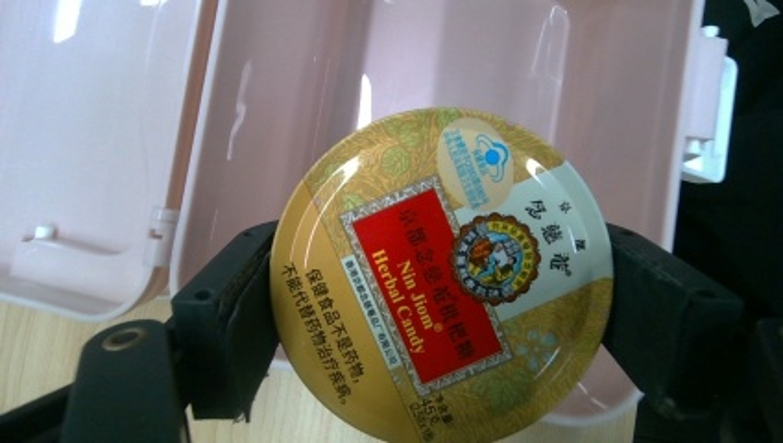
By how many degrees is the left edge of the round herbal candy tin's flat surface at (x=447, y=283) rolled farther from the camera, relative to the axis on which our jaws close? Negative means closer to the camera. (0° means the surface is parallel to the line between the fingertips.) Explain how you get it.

Normal (right, down, forward): [0.02, 0.04, -1.00]
Line between the fingertips: [1.00, 0.00, 0.00]
Result: -1

